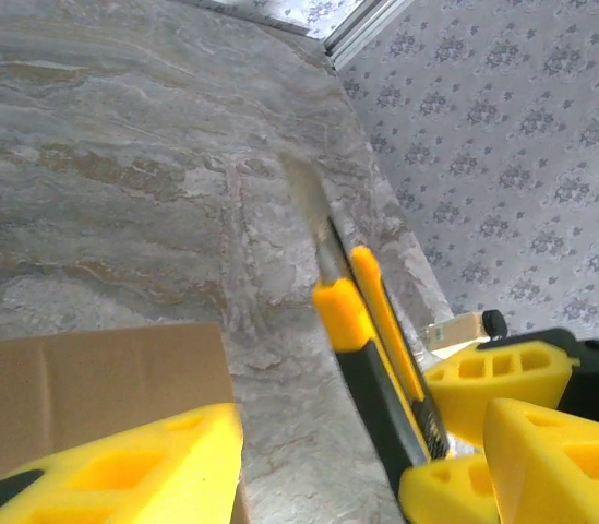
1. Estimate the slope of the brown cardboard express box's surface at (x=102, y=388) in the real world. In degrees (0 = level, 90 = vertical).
5 degrees
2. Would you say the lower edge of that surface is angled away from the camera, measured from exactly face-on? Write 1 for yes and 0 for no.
0
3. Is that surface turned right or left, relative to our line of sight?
right
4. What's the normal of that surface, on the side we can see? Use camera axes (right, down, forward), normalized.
x=0.62, y=-0.44, z=-0.65
